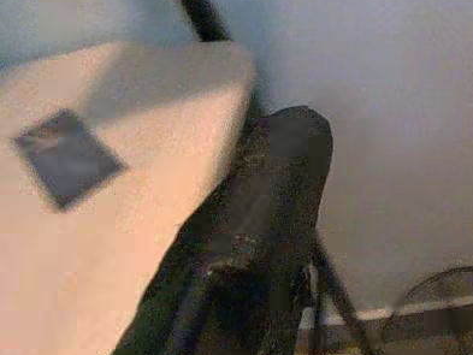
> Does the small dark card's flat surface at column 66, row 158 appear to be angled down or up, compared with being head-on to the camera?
Up
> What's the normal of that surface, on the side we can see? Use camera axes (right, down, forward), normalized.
(-0.34, -0.67, -0.65)
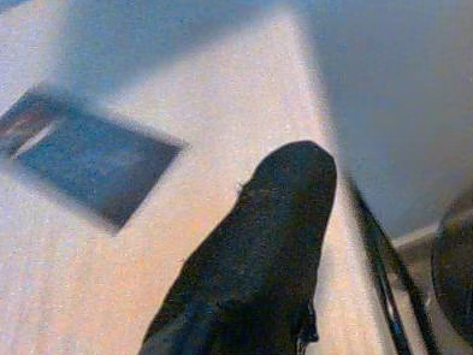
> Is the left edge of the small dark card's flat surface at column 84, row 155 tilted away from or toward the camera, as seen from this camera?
Away from the camera
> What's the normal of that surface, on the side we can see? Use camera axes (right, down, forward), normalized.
(-0.41, -0.55, -0.72)
